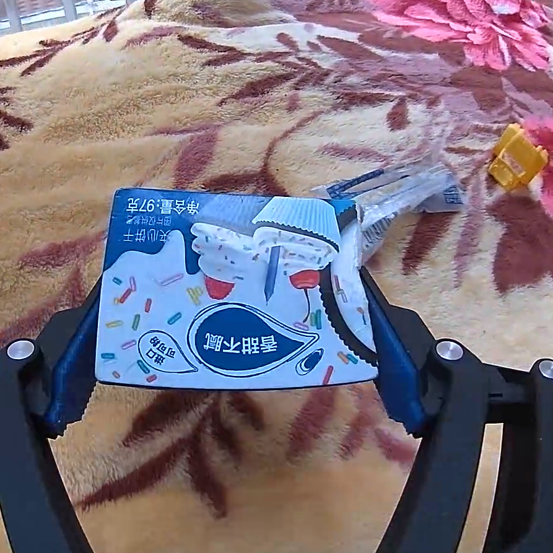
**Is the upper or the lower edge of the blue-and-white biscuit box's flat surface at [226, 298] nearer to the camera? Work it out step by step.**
Normal (right, down, forward): [0.18, -0.32, -0.93]
Result: lower

